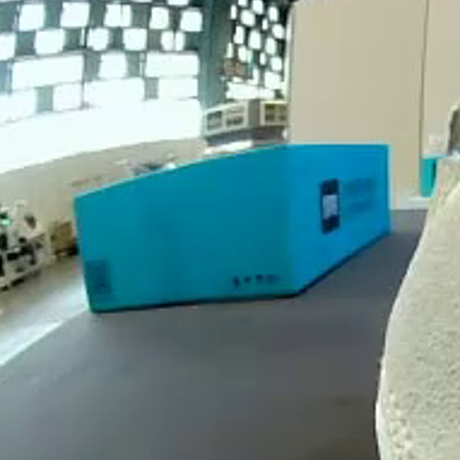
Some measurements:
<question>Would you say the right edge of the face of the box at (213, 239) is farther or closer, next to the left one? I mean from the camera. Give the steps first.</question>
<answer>Normal (right, down, forward): x=-0.50, y=0.21, z=-0.84
Result: closer</answer>
